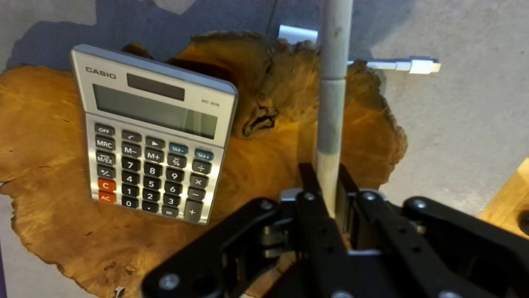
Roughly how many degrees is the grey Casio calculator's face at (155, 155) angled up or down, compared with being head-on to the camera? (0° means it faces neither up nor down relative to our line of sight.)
37° down

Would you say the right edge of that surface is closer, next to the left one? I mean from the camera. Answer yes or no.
yes

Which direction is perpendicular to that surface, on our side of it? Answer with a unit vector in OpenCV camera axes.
x=-0.08, y=0.55, z=-0.83

